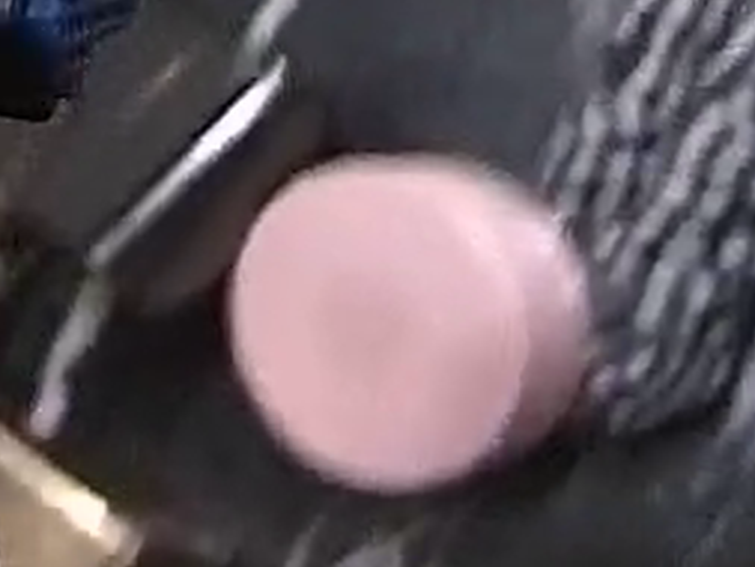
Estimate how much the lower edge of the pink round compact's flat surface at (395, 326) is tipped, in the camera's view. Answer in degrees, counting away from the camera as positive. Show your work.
Normal (right, down, forward): (-0.58, 0.05, -0.81)
Result: 5
